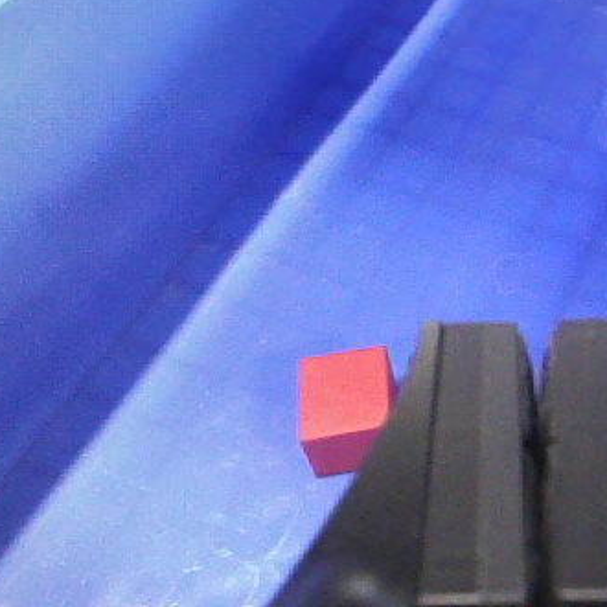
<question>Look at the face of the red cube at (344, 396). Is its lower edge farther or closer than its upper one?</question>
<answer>closer</answer>
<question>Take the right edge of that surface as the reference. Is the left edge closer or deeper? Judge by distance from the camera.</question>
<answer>deeper</answer>
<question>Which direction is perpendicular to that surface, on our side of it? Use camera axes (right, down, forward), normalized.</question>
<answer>x=-0.18, y=-0.59, z=-0.79</answer>
